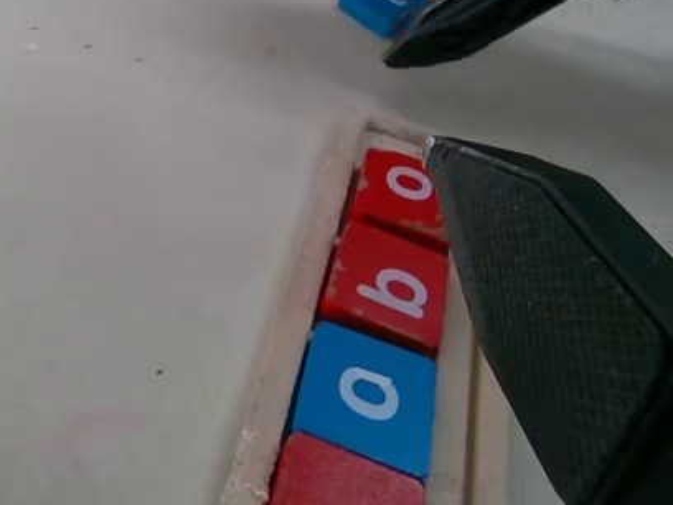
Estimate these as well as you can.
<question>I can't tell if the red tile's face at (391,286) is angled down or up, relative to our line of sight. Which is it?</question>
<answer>up</answer>
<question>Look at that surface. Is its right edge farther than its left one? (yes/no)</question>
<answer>yes</answer>
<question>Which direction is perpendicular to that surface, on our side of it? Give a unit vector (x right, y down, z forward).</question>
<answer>x=0.28, y=-0.59, z=-0.76</answer>
